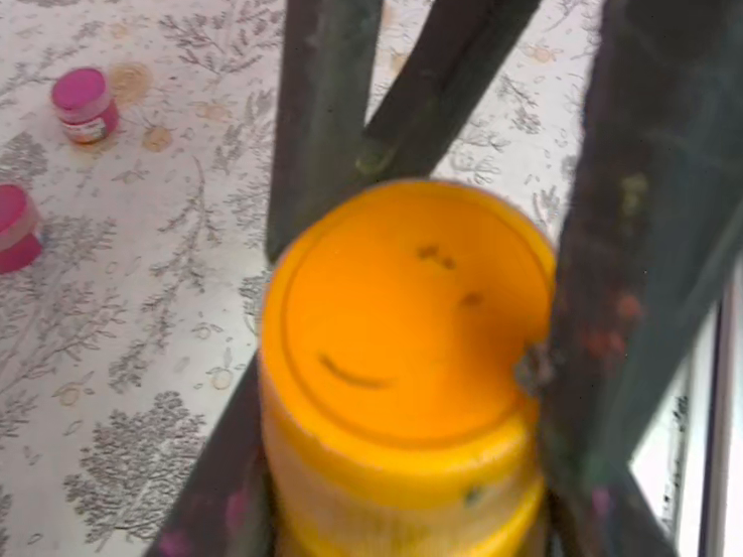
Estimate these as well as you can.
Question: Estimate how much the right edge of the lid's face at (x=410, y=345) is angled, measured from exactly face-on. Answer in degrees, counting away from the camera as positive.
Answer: 3

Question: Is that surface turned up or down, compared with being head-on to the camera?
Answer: up

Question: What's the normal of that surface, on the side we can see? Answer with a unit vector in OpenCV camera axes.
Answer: [0.00, -0.49, -0.87]

